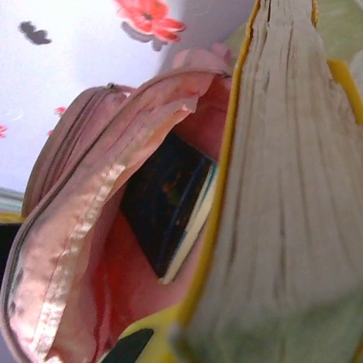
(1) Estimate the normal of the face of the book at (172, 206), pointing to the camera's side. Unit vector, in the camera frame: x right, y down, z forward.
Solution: (-0.81, -0.24, -0.54)
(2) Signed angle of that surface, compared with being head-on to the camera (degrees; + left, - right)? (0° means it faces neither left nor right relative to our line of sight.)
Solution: 57
